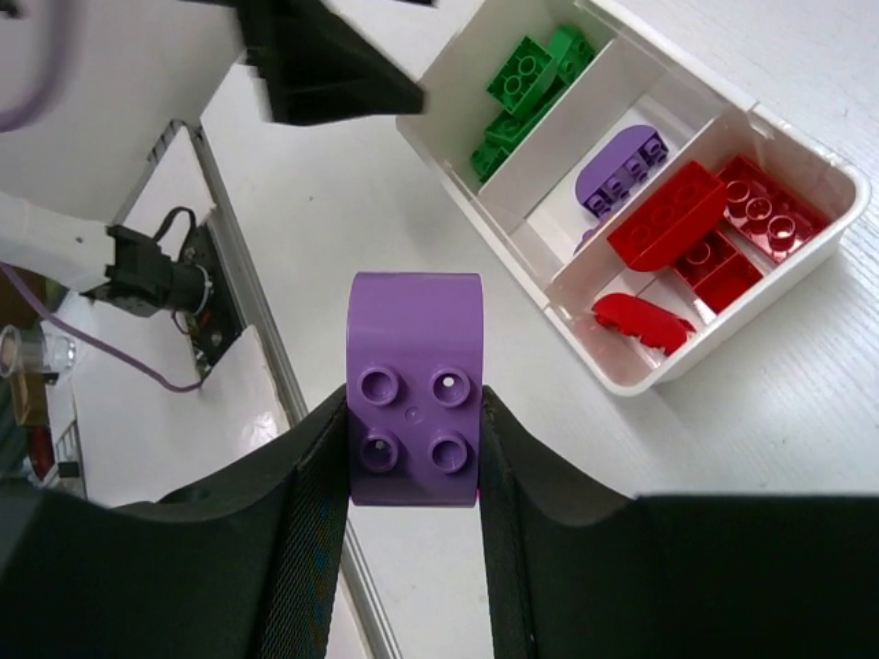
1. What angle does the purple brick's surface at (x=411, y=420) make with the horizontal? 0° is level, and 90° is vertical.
45°
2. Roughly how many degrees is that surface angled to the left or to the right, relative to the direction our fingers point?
1° to the left
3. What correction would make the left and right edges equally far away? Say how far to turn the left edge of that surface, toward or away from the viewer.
turn it 4° toward the viewer
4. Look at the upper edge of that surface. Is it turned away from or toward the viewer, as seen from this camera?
toward the viewer
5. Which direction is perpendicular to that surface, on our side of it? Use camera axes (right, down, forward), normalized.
[-0.02, 0.31, -0.95]
